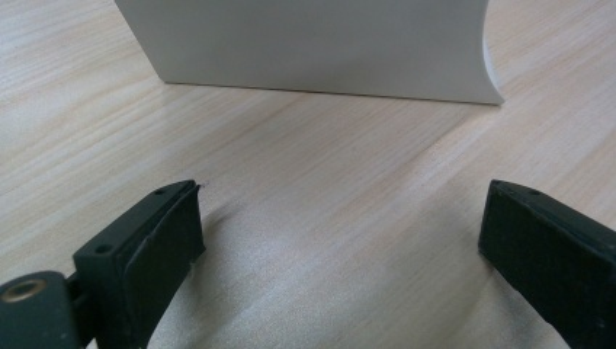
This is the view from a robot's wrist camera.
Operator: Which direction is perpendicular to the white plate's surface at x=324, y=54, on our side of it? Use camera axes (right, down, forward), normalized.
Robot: x=-0.10, y=0.84, z=-0.53
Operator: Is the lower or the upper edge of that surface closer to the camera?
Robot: The upper edge
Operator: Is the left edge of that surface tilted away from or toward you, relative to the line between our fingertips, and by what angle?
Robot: 6 degrees away from me
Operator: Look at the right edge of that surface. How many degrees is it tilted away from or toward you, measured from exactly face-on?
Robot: 5 degrees toward me
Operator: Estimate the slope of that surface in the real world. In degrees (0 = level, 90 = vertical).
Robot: 85 degrees
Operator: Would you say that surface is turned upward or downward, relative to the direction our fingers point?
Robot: Downward
